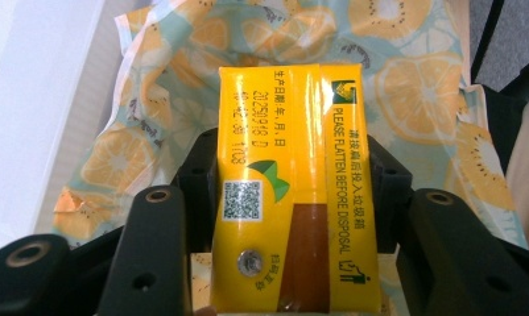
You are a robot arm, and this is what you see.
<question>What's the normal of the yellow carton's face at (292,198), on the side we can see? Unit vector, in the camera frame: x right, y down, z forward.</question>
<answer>(-0.04, -0.26, -0.96)</answer>
